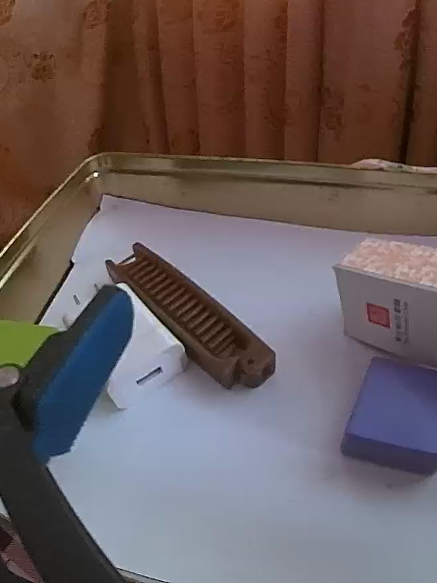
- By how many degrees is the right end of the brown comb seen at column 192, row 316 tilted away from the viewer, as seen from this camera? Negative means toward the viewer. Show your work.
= Ends: right column 265, row 383; left column 123, row 245
Axis, left to right (right, down, forward): [0.64, 0.55, -0.54]
Result: -35
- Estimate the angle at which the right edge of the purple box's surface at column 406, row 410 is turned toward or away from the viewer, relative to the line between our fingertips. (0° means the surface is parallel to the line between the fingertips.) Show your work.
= Normal (right, down, forward): [-0.12, -0.68, -0.73]
Line between the fingertips: [0.98, 0.03, -0.17]
Result: 1° toward
